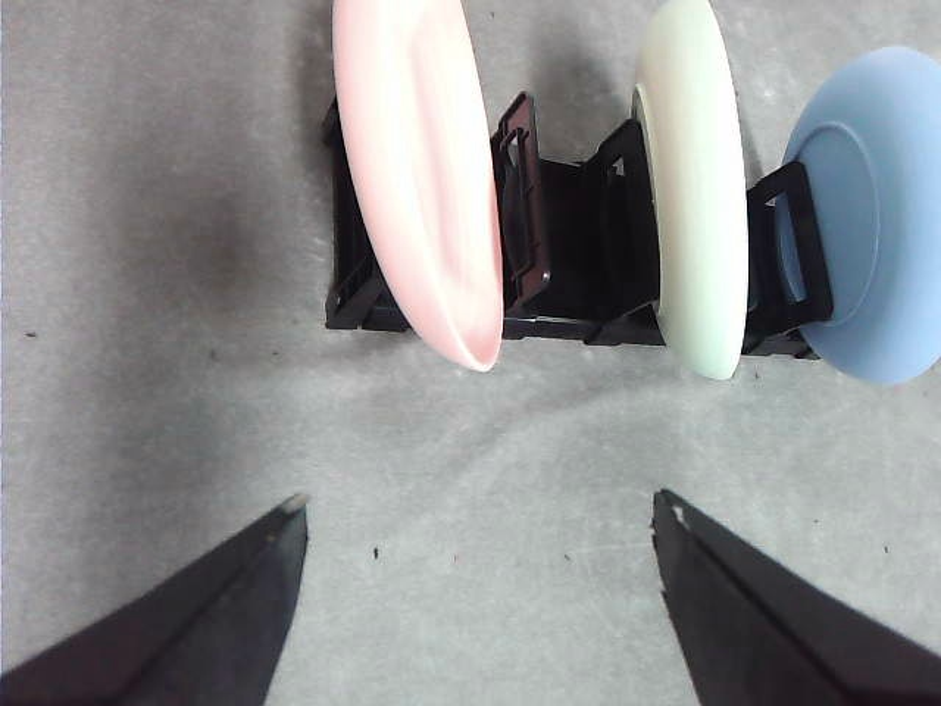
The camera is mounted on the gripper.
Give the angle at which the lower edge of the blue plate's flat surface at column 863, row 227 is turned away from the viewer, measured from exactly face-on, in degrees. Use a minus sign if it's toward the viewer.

1

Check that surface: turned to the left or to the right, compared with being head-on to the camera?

left

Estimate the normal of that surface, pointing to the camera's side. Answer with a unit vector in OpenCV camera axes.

(-0.99, 0.07, -0.10)

